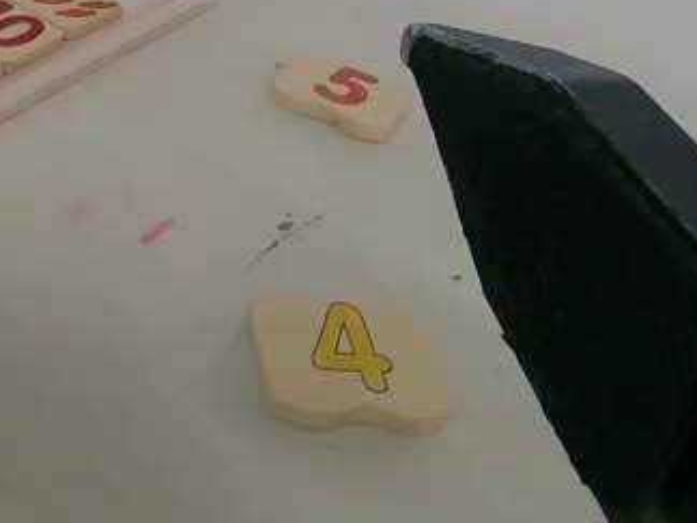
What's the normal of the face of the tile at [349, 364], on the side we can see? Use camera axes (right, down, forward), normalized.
x=0.26, y=-0.70, z=-0.66
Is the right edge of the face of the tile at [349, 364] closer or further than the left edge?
further
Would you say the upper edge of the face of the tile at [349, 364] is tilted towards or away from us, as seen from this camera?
away
